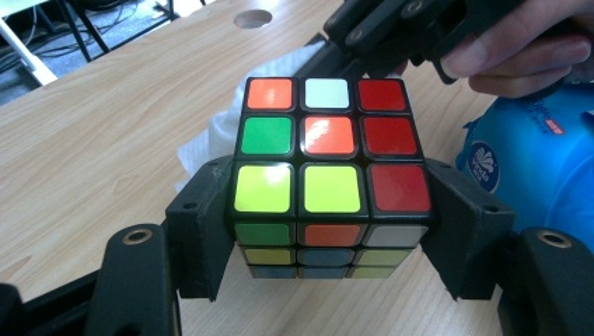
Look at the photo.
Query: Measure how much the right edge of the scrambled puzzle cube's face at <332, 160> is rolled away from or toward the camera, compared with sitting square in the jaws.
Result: 1° away from the camera
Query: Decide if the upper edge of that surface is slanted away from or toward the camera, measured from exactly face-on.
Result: away from the camera
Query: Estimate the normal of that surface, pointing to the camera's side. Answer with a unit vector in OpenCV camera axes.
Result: [0.02, -0.55, -0.84]
